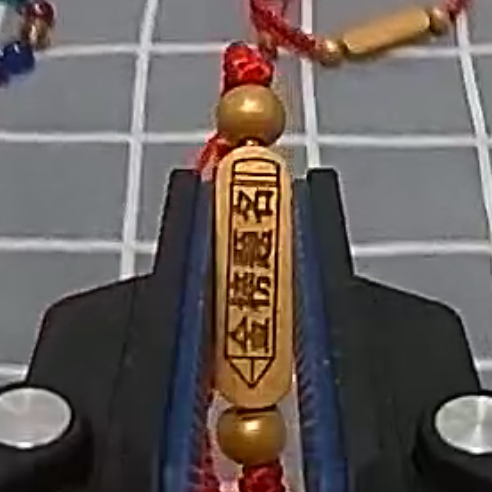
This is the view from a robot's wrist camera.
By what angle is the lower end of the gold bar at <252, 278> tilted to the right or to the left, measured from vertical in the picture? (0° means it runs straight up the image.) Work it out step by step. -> Ends: lower <253, 409>; upper <250, 146>
Result: 1 degree right
